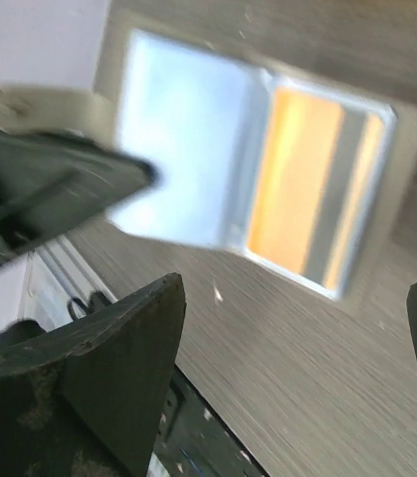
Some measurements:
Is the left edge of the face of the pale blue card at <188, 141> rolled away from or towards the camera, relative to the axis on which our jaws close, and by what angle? towards by 5°
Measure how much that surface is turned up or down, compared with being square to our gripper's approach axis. up by 31°
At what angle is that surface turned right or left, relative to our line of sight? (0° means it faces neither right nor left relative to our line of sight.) left by 9°
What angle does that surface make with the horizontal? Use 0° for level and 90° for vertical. 47°
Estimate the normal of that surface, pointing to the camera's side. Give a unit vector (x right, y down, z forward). (-0.12, 0.33, -0.94)
